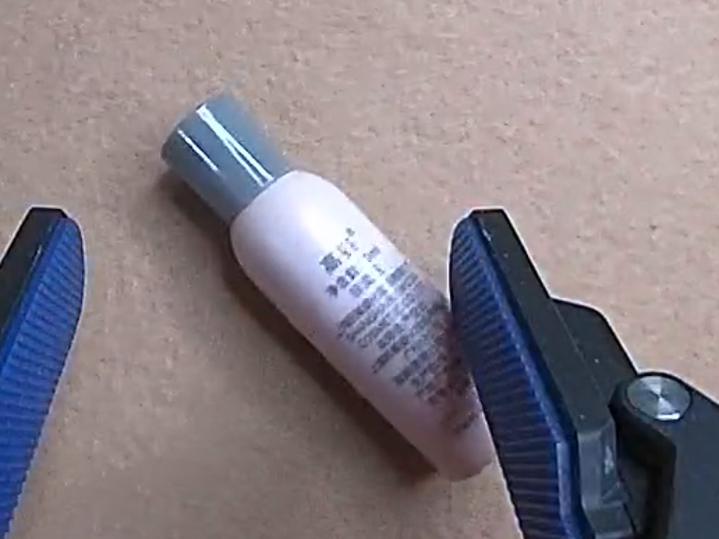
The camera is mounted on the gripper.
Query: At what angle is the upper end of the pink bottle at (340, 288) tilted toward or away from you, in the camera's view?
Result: away by 3 deg
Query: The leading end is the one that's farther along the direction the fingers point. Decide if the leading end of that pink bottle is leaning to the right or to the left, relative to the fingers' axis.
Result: left
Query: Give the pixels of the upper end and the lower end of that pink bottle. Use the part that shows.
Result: (190, 112) and (495, 457)
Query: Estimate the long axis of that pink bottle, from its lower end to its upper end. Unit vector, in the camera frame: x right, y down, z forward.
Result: x=-0.66, y=-0.75, z=0.05
